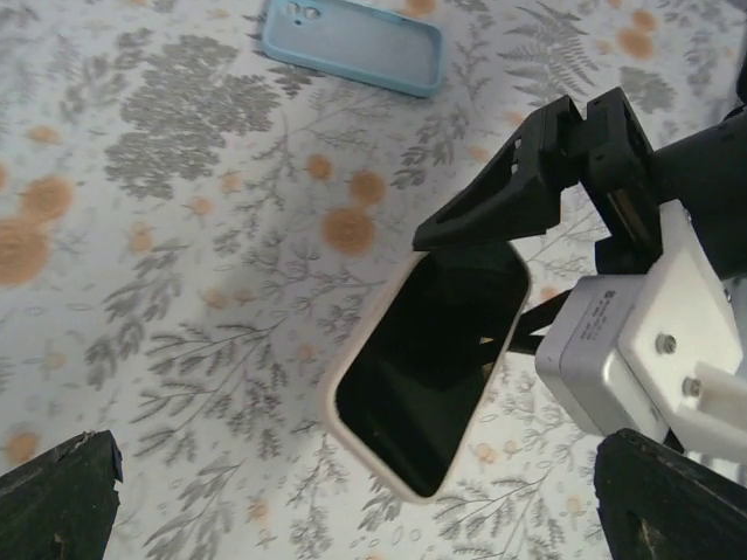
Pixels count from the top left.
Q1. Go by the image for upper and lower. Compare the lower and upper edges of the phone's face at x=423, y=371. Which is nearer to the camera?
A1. The lower edge.

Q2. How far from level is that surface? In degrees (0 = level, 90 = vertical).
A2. 21°.

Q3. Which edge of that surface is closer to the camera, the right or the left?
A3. The left edge.

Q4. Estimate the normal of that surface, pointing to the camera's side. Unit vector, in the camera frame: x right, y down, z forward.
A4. x=0.57, y=-0.25, z=-0.78

